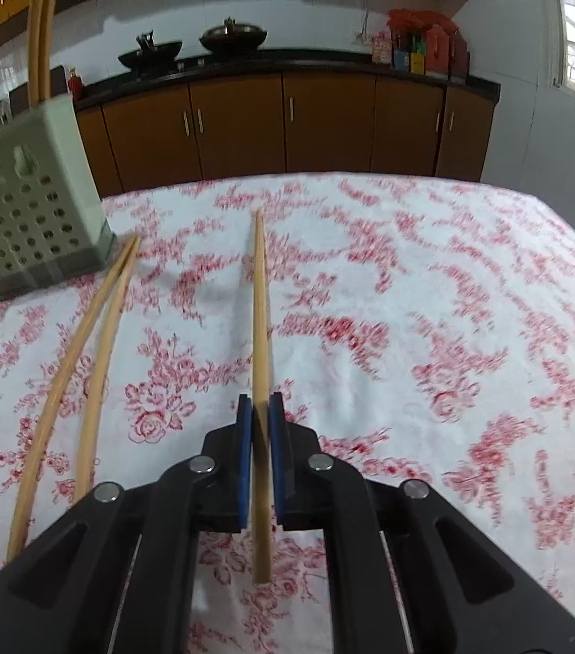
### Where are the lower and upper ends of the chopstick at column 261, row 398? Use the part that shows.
column 262, row 583 and column 259, row 210

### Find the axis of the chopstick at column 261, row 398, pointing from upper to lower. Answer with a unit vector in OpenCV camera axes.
x=0.07, y=0.73, z=-0.68

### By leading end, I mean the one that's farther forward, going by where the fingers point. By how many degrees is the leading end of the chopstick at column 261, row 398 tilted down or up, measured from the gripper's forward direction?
Up by 32 degrees.

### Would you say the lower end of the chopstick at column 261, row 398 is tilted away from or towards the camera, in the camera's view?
Towards.

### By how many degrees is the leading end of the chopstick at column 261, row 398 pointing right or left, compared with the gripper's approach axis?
0 degrees.

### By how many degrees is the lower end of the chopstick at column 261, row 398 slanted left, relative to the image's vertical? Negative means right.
0

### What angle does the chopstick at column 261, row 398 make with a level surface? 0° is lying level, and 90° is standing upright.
2 degrees.

